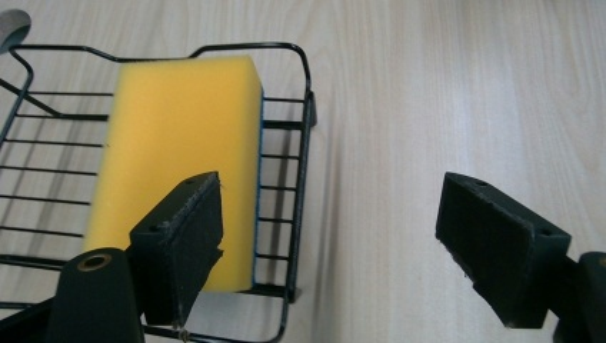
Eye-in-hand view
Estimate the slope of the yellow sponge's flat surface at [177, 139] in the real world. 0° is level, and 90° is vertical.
3°
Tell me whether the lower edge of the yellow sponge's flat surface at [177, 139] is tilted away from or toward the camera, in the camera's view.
toward
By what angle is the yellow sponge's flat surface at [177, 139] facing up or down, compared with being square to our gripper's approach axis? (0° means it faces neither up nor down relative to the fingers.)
up by 33°
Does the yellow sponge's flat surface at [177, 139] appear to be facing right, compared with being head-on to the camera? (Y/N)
N
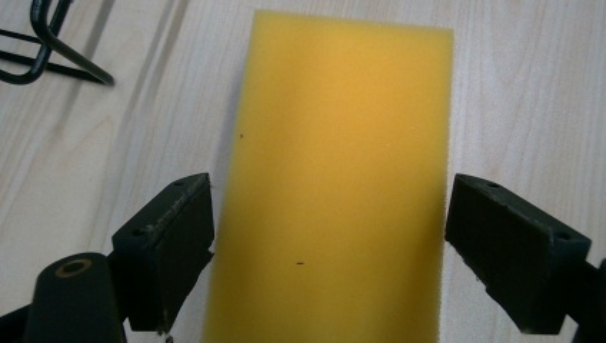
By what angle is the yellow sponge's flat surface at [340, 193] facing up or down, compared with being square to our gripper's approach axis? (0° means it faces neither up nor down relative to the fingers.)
up by 28°
